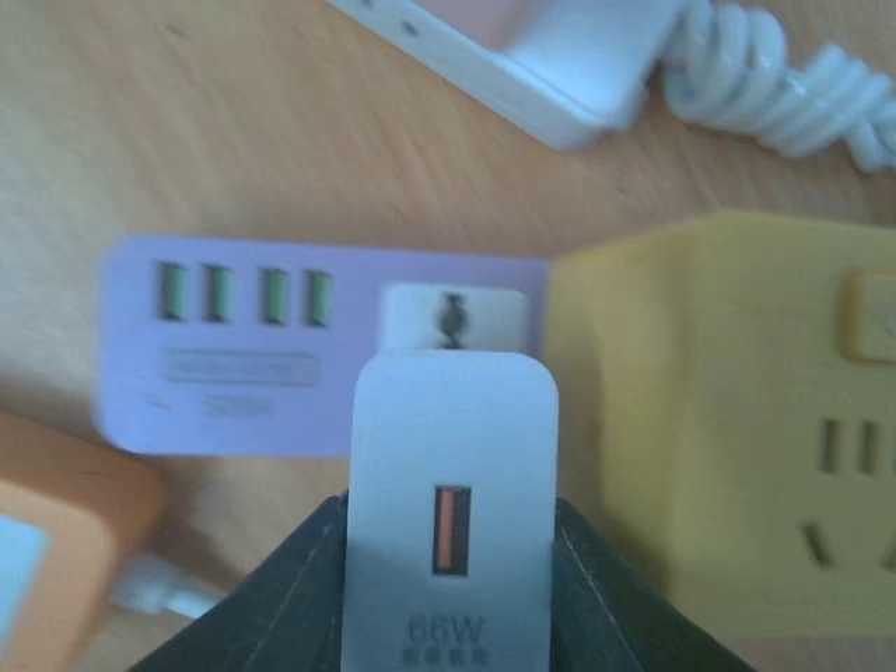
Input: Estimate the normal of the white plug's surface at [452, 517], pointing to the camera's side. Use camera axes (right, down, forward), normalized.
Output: [0.03, -0.09, -1.00]
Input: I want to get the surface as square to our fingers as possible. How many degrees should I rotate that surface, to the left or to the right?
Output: Turn it to the left by 2°.
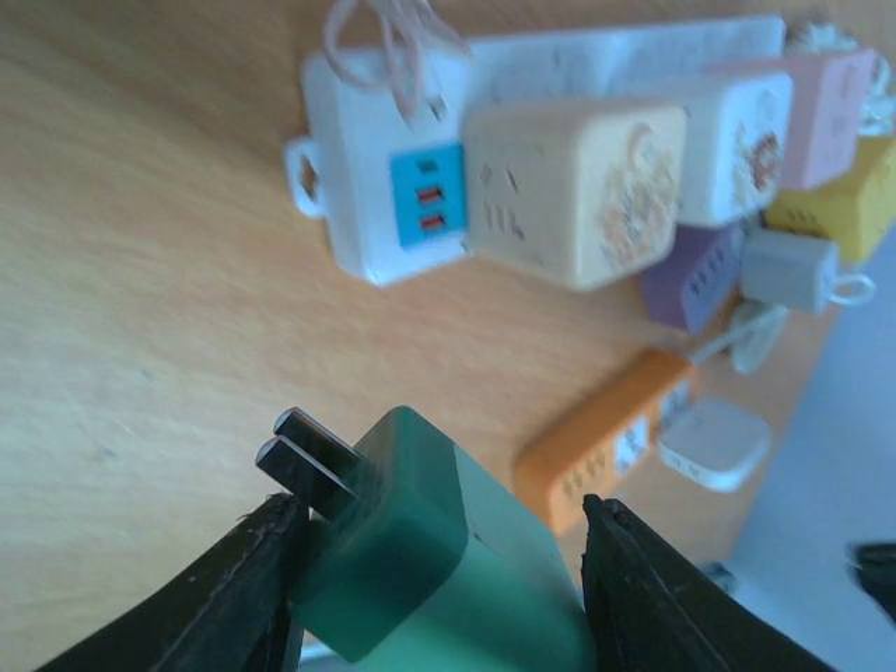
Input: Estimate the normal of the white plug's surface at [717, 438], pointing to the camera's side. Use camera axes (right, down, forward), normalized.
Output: [-0.15, -0.82, -0.56]
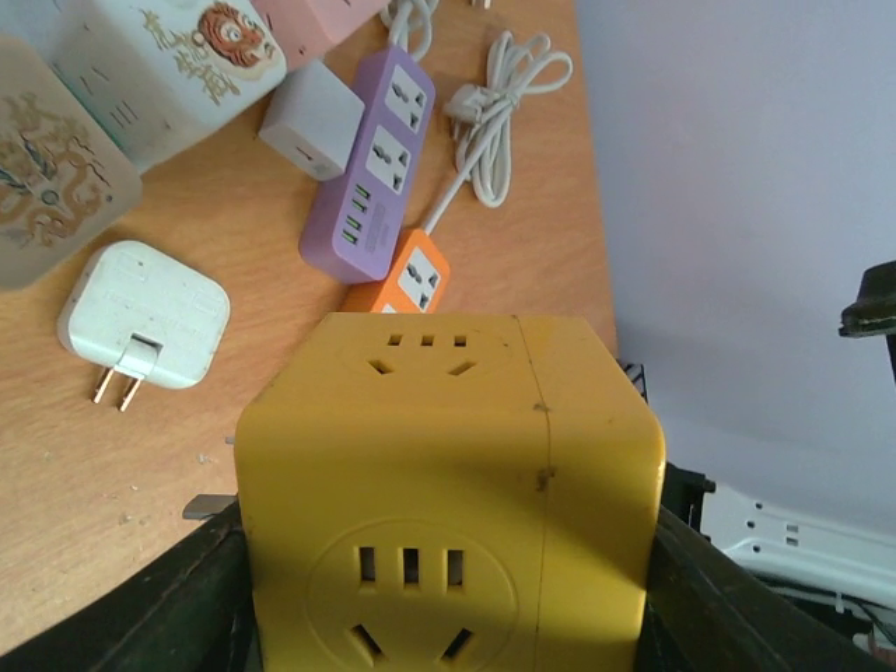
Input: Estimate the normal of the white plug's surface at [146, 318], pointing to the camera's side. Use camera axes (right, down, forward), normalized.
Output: [0.77, -0.02, -0.64]
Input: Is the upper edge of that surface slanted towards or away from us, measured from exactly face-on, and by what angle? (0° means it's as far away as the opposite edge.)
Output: Away from us by 3°.
